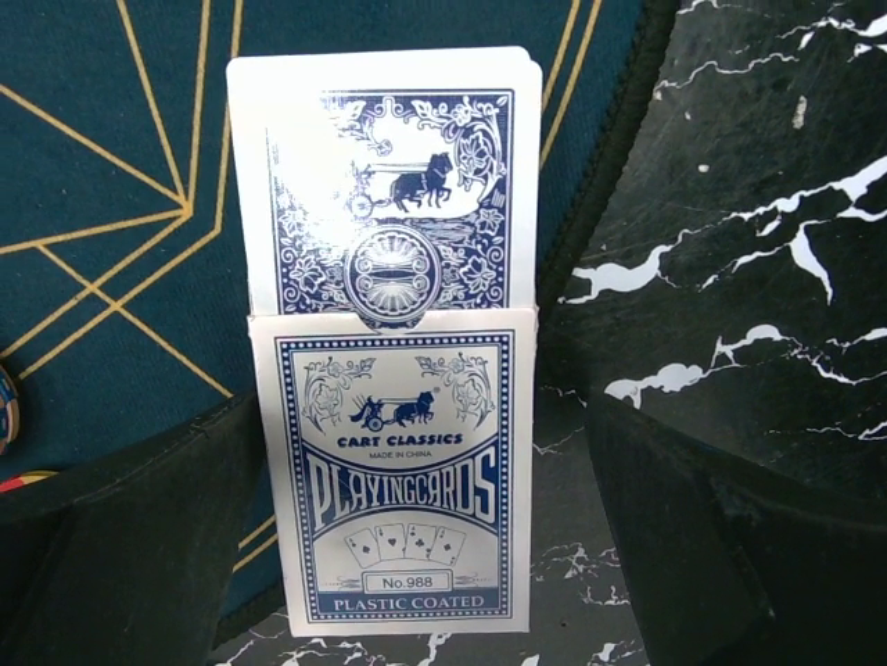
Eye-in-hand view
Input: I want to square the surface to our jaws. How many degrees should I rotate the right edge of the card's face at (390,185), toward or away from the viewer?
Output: Turn it away from the viewer by 1°.
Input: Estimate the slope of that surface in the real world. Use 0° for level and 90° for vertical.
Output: 4°.
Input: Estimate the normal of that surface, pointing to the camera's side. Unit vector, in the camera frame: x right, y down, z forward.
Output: (0.01, 0.24, -0.97)
